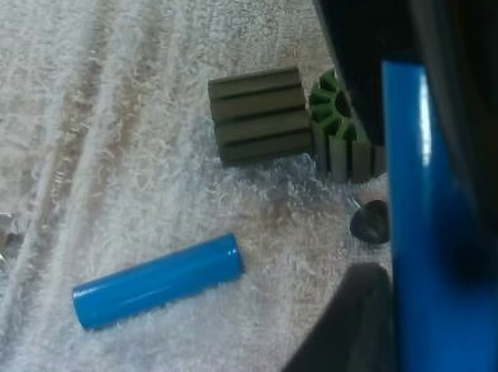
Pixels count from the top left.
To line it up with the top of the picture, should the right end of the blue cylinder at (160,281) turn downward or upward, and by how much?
Turn it 20° downward.
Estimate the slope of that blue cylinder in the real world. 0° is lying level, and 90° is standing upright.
1°.
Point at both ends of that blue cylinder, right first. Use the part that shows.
(239,253) and (76,312)
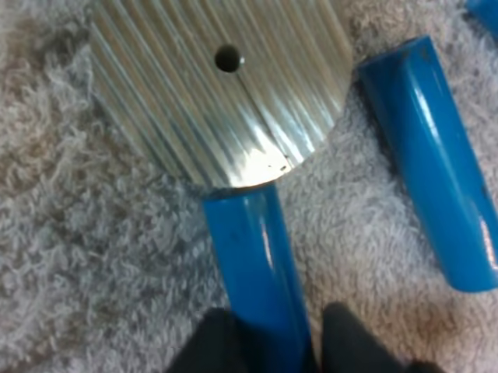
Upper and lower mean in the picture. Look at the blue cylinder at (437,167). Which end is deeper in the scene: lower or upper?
The lower end.
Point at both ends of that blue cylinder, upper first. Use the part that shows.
(394,47) and (482,290)
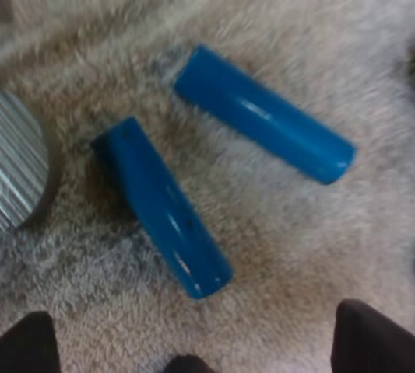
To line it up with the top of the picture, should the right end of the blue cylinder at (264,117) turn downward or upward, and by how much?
Turn it 34° upward.
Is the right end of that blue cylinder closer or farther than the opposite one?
Farther.
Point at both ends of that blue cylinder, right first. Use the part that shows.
(344,172) and (185,64)
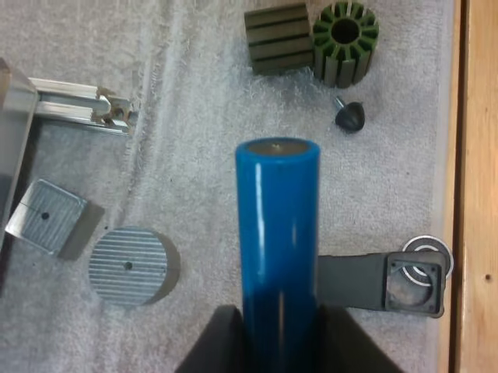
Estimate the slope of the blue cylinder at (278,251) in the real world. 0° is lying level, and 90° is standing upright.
31°.
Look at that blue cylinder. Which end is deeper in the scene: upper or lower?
The lower end.
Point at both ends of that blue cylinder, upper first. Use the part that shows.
(276,137) and (280,372)
